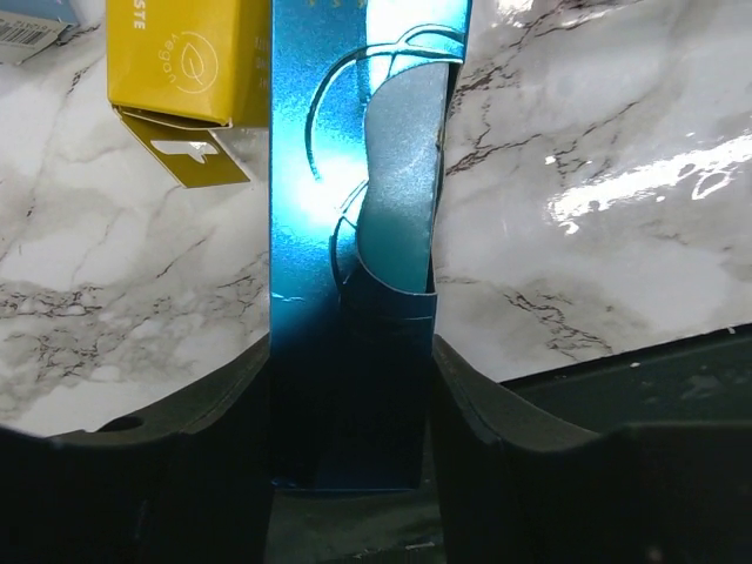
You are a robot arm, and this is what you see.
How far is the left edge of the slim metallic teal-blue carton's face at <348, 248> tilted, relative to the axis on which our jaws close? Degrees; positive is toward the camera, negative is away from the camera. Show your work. Normal (right, down, forward): [0.02, 0.20, -0.98]
Line between the fingertips: [1.00, 0.00, -0.01]
Result: 2
